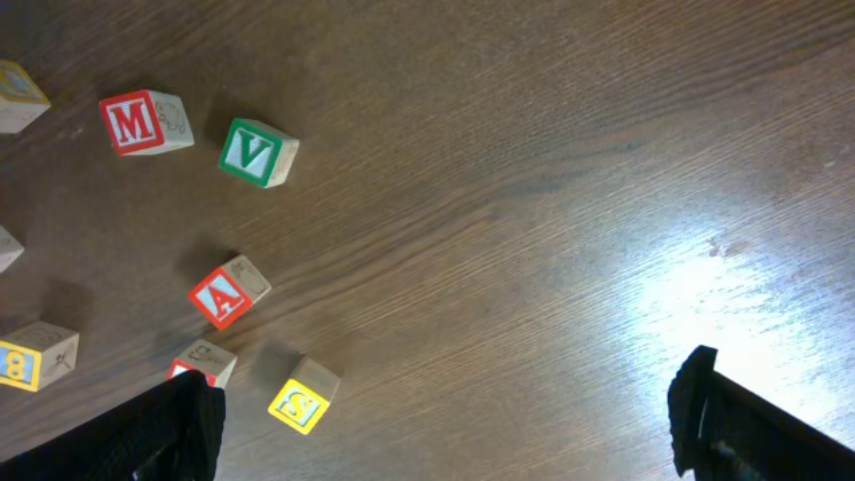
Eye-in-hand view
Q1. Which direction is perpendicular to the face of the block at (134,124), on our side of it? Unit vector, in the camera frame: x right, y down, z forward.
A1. (-0.03, 0.24, -0.97)

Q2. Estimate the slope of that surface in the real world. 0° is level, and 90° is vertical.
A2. 1°

